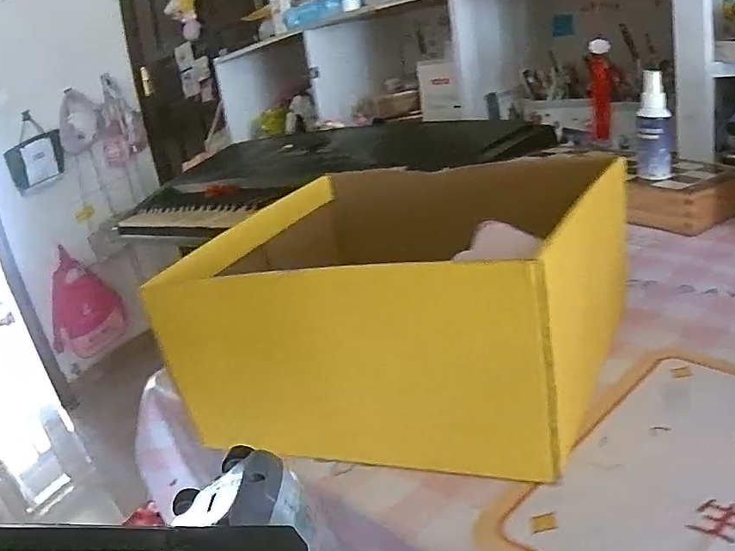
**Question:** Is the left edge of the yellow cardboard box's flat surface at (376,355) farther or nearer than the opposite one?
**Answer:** Farther.

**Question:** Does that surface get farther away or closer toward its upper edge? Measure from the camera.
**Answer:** Closer.

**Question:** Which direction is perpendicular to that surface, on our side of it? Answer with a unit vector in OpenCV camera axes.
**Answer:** (-0.45, 0.41, -0.79)

